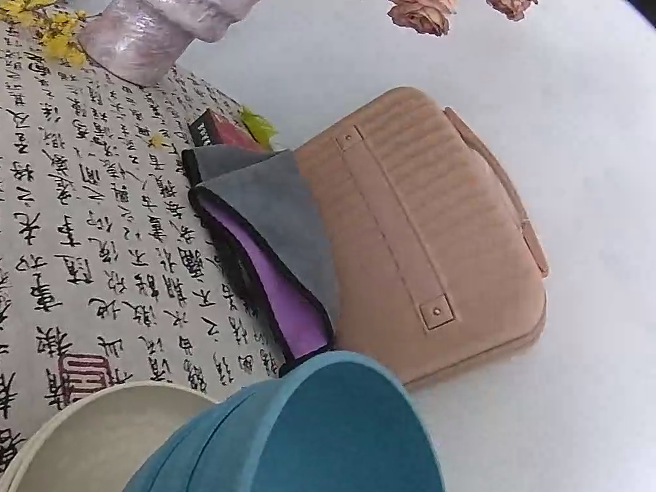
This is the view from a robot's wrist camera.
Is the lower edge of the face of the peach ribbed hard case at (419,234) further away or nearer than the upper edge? Nearer.
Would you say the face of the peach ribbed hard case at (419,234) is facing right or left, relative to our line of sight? Left.
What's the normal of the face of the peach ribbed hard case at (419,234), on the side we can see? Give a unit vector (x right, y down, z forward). [-0.45, -0.32, -0.83]
